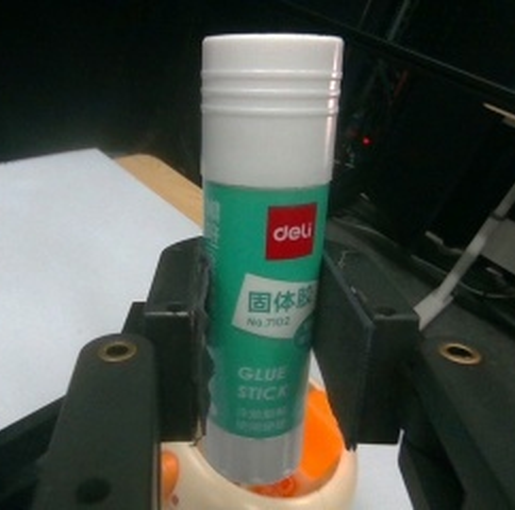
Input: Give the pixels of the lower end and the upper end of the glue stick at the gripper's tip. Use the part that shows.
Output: (252, 484) and (275, 34)
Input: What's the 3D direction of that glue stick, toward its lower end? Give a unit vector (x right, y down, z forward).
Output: [-0.04, 0.96, 0.29]
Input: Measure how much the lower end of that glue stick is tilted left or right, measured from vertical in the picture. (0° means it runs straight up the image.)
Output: left by 3 degrees
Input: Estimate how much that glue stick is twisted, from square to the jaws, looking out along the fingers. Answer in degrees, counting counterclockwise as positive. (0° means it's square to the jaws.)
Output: -1
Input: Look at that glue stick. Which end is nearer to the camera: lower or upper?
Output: upper
